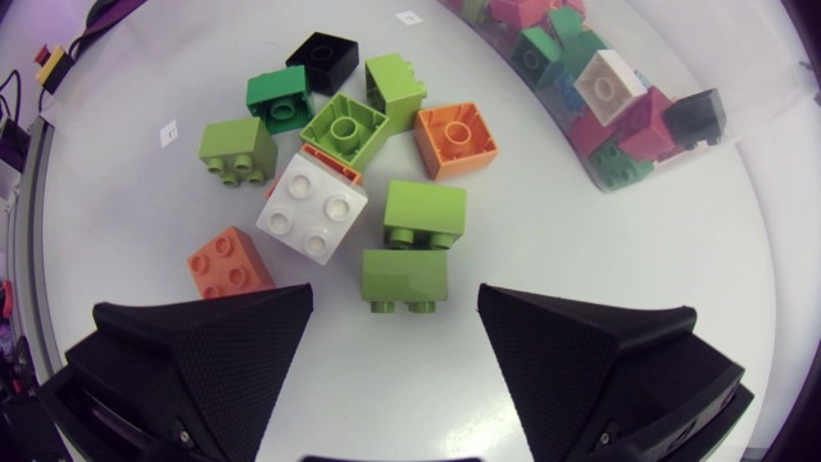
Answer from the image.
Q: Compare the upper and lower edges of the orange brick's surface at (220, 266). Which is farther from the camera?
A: the upper edge
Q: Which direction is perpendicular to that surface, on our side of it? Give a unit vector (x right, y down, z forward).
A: [0.10, -0.26, -0.96]
